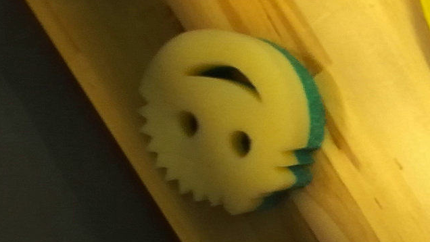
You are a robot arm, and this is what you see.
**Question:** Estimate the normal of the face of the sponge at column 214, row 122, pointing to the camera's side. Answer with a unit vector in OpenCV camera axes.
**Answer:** x=-0.54, y=-0.02, z=-0.84

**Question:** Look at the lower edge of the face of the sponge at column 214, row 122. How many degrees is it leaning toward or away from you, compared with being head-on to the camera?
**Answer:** toward by 1 degree

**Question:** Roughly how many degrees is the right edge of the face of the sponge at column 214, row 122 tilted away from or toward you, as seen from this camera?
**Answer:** toward by 33 degrees

